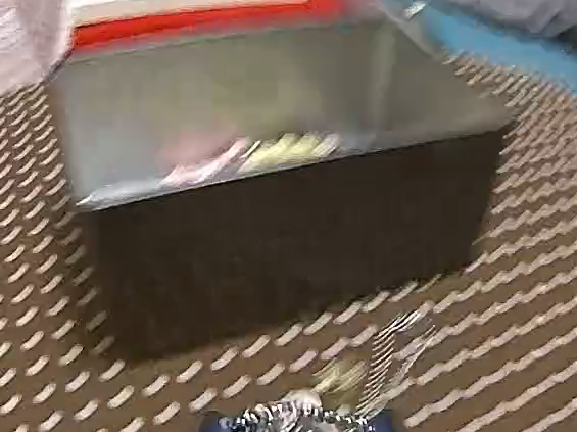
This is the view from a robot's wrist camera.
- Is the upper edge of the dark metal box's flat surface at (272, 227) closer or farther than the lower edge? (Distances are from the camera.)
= closer
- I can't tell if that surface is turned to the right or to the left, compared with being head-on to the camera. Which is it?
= right
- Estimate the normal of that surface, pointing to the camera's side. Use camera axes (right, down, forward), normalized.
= x=0.38, y=0.60, z=-0.71
